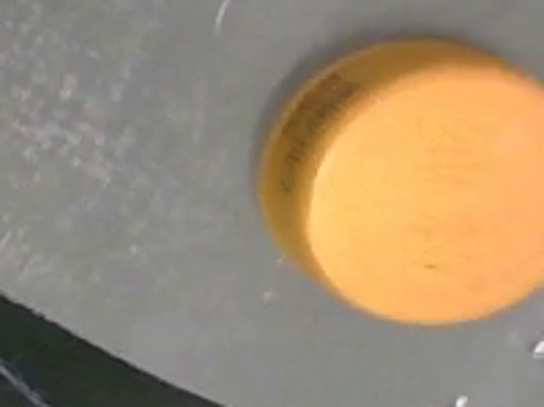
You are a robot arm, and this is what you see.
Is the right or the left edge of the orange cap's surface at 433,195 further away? right
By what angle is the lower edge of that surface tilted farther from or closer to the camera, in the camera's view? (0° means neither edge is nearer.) farther by 20 degrees
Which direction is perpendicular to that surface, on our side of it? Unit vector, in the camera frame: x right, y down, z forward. (0.40, 0.31, -0.86)
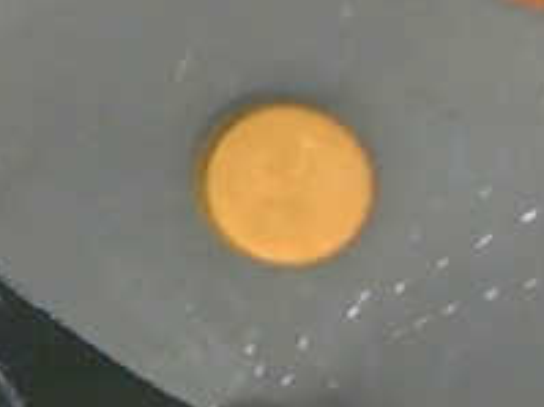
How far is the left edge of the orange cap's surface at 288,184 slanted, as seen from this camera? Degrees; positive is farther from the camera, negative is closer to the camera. -16
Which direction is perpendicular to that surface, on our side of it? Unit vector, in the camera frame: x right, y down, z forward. (0.26, 0.05, -0.96)
